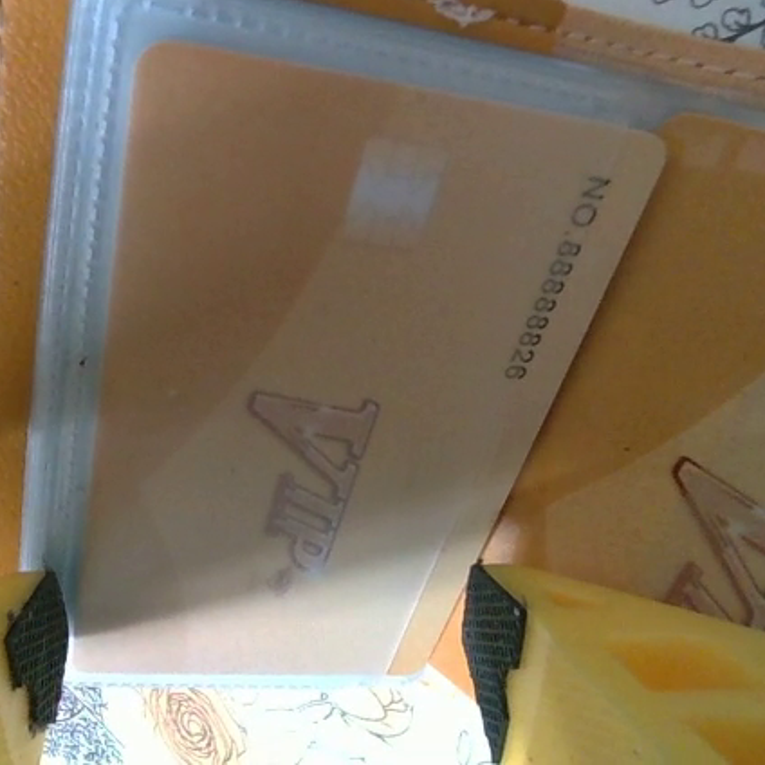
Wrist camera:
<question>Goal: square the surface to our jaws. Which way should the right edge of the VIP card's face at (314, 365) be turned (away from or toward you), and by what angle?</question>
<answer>turn it toward me by 6 degrees</answer>
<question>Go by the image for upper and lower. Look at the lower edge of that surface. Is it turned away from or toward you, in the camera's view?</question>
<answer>away</answer>
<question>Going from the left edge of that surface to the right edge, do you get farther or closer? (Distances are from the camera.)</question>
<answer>farther</answer>
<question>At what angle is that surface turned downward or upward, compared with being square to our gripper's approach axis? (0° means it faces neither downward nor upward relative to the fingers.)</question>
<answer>down by 4 degrees</answer>
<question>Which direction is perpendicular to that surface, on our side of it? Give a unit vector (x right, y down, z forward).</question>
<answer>(0.25, 0.55, -0.80)</answer>
